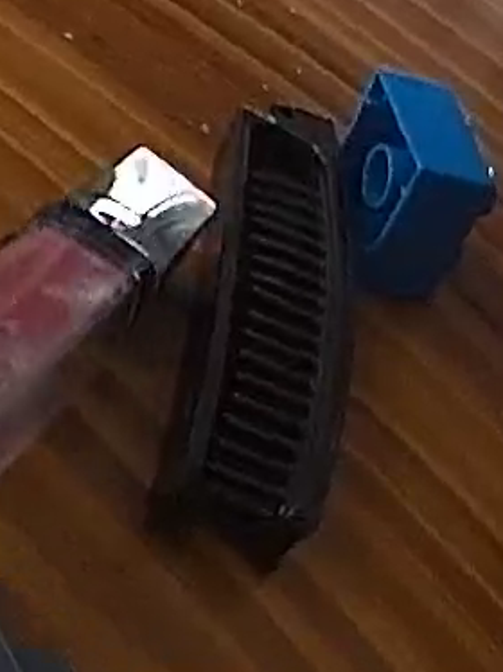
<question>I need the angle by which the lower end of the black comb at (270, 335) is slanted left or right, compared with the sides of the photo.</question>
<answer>Left by 6 degrees</answer>
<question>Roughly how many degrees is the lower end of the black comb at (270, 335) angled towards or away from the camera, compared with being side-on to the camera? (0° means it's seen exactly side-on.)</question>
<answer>Towards by 48 degrees</answer>
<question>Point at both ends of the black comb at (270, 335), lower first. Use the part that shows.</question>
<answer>(235, 560) and (287, 107)</answer>
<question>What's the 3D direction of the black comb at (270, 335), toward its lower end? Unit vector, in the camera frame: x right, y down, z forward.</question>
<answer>[-0.09, 0.70, -0.71]</answer>
